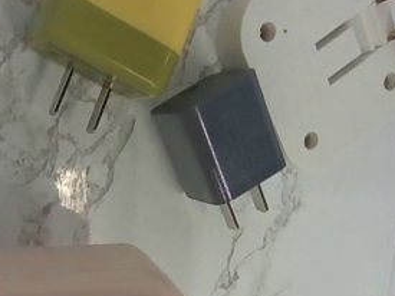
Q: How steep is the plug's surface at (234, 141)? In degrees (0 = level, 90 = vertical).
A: 3 deg.
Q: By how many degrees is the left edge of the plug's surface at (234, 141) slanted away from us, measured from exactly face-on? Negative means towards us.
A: -29
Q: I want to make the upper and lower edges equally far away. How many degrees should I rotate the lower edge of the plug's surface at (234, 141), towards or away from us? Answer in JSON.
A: {"turn": "towards", "degrees": 3}
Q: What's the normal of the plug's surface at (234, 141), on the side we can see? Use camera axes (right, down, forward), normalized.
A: x=0.43, y=0.05, z=-0.90
